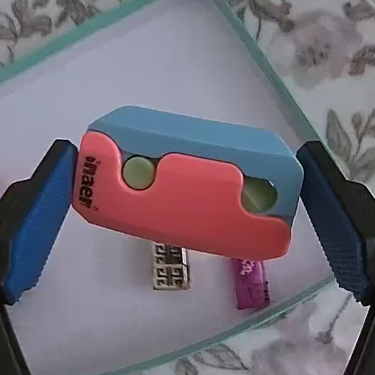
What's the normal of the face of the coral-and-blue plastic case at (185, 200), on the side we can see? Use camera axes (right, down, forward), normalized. (-0.11, 0.12, -0.99)
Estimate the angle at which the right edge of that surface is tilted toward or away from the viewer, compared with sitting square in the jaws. 7 degrees toward.
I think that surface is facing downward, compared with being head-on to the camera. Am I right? Yes.
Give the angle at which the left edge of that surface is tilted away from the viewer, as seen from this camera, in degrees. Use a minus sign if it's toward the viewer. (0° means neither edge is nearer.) 7
